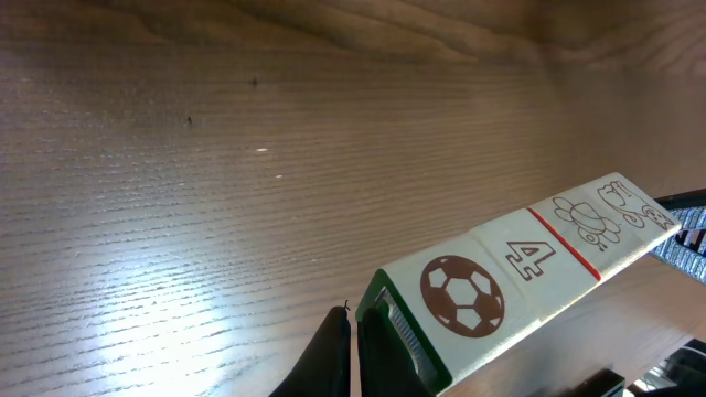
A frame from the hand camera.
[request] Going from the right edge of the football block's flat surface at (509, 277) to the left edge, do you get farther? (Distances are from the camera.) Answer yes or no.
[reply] no
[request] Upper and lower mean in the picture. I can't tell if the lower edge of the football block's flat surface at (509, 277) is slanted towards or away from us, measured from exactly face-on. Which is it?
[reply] towards us
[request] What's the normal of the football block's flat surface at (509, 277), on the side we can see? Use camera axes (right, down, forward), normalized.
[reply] x=0.21, y=-0.64, z=-0.73
